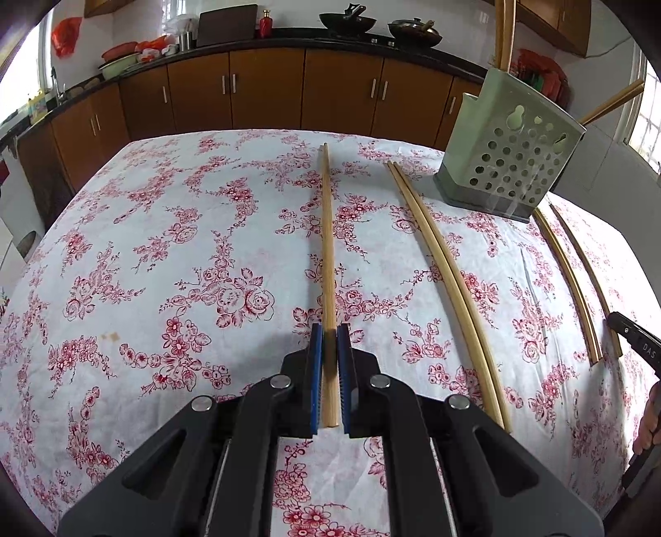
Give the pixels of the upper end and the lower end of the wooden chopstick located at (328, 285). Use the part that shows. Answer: (325, 143) and (331, 426)
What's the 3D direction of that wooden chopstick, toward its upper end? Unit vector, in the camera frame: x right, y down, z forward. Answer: [-0.02, -0.78, 0.62]
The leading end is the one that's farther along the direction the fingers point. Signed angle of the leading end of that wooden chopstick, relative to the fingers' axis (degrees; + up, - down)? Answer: 36
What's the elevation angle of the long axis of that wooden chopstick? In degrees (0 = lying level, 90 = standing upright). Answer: 0 degrees
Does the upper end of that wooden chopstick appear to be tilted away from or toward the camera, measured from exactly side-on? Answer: Away
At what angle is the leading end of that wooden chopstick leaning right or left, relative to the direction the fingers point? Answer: 1 degree left
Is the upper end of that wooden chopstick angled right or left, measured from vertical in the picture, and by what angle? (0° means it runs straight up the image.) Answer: 1 degree left
